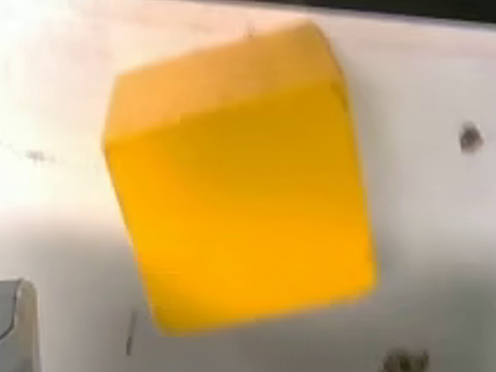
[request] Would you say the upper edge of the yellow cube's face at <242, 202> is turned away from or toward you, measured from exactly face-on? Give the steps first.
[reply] Normal (right, down, forward): x=0.03, y=0.37, z=-0.93
Result: Toward me.
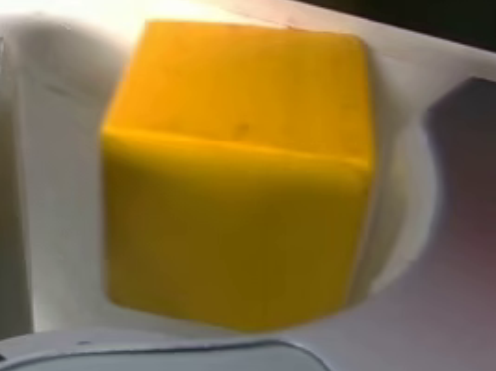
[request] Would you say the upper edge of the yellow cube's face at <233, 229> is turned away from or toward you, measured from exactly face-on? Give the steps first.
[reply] Normal (right, down, forward): x=-0.06, y=0.59, z=-0.81
Result: Toward me.
